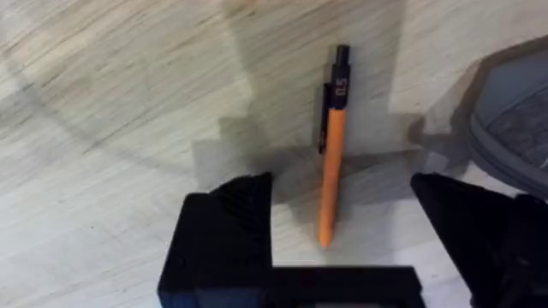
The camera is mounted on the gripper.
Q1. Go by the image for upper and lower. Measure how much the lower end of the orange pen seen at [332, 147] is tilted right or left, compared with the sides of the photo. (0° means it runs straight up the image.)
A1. 4° left

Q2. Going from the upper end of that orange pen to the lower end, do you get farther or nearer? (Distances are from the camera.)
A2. Farther

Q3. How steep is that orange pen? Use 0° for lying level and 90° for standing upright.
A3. 0°

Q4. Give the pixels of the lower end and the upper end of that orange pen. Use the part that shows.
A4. [325, 247] and [339, 45]

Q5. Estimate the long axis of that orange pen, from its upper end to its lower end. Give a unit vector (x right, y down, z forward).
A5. [0.04, 0.85, 0.52]

